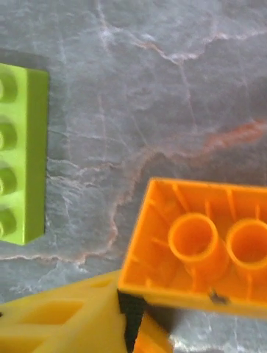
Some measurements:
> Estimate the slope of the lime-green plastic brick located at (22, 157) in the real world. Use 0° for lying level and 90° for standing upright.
0 degrees
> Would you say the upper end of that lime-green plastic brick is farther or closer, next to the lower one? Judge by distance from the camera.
Closer
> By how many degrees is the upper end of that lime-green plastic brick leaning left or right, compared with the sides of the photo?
0 degrees
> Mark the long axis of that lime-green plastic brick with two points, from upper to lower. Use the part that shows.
(22, 66) and (22, 245)
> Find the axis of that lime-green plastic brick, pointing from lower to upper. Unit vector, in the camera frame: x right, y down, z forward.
(0.08, -0.96, -0.27)
